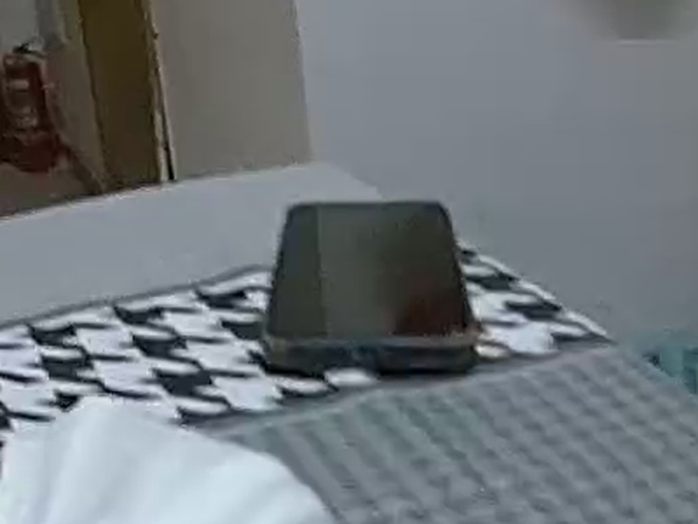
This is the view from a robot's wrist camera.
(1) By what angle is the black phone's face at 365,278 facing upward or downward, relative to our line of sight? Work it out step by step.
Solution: Normal (right, down, forward): [-0.05, -0.93, -0.35]
Result: 68° up
